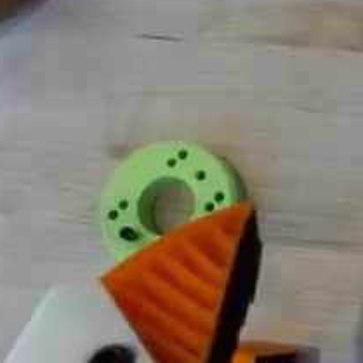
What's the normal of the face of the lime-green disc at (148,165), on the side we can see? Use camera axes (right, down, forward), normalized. [-0.42, -0.24, -0.88]
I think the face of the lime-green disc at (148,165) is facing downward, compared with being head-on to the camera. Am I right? no
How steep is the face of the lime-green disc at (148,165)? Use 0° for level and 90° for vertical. 2°
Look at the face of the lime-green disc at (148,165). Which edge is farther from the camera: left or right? left
